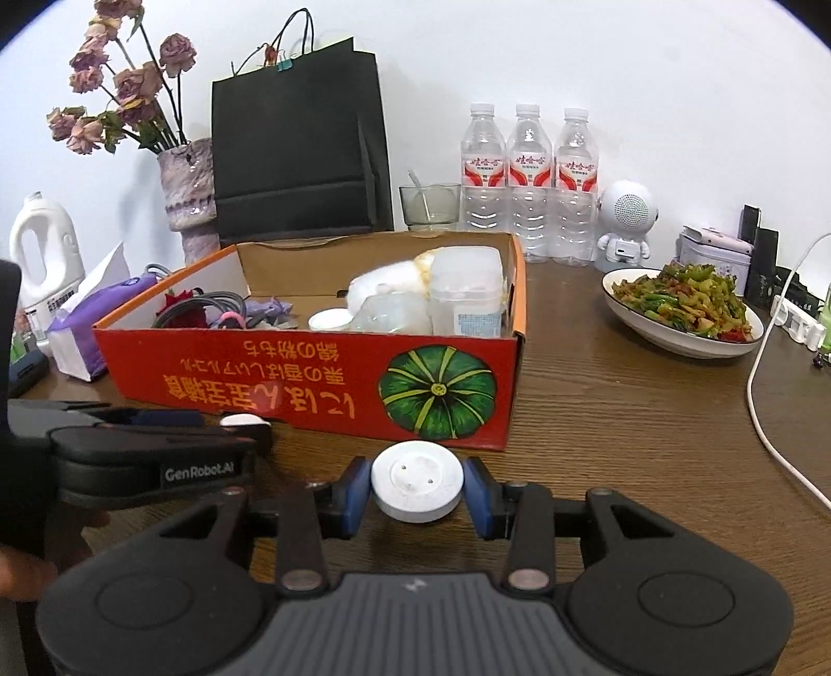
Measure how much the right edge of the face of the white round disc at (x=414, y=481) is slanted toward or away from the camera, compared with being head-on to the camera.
Away from the camera by 3 deg.
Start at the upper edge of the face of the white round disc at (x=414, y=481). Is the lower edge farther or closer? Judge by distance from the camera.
Closer.
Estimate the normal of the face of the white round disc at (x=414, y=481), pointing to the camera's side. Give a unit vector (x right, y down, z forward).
(0.04, -0.84, -0.54)
